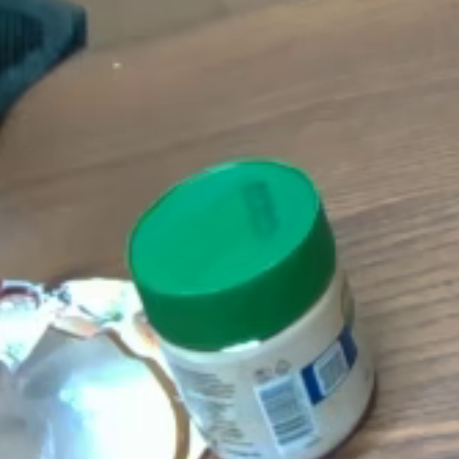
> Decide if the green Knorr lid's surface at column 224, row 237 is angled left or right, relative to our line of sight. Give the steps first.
Normal (right, down, forward): x=-0.32, y=-0.71, z=-0.62
Result: Left
